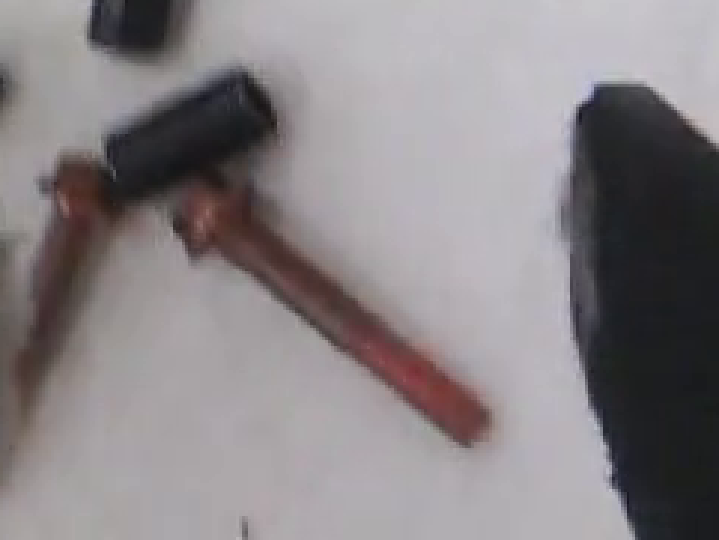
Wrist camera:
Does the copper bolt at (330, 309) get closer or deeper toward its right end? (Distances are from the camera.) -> closer
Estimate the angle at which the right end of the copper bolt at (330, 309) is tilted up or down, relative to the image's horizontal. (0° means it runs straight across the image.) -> down by 39°
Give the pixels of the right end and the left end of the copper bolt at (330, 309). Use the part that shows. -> (484, 433) and (186, 193)
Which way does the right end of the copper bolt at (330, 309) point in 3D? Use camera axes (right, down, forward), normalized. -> (0.79, 0.58, -0.17)
